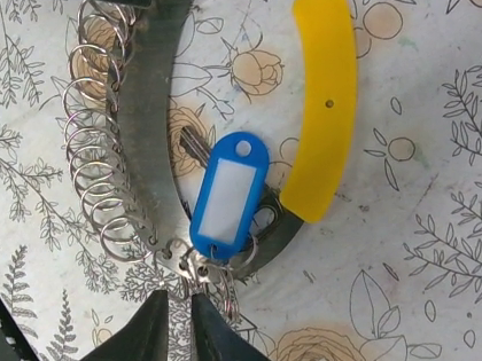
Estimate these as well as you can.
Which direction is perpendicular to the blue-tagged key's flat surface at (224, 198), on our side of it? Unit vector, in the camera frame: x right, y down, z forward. x=-0.13, y=-0.05, z=-0.99
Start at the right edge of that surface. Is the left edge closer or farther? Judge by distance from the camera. farther
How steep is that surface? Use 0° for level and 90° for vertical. 4°
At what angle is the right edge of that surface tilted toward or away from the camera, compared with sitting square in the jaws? toward the camera by 14°
